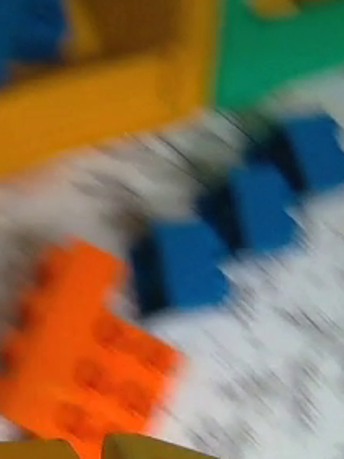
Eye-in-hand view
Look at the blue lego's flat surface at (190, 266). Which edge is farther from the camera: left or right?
right
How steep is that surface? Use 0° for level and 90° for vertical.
1 deg
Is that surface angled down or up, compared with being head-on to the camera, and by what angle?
14 deg up
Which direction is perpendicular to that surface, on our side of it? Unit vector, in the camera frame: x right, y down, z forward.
(0.41, -0.27, -0.87)
